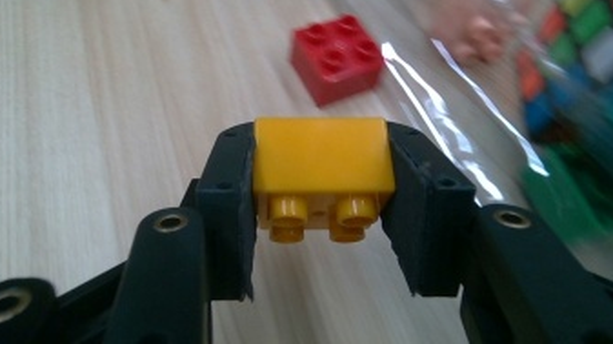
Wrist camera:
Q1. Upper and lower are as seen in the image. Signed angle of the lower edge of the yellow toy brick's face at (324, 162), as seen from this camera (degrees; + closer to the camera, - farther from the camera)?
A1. 25

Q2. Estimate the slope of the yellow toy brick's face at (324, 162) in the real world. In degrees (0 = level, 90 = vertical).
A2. 5 degrees

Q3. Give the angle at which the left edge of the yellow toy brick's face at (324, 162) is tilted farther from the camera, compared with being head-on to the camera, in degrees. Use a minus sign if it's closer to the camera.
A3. -6

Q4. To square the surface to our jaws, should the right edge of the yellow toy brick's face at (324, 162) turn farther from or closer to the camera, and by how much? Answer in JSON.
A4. {"turn": "none", "degrees": 0}

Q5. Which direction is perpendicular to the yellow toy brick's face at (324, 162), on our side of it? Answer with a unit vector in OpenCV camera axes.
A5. [0.06, -0.39, -0.92]

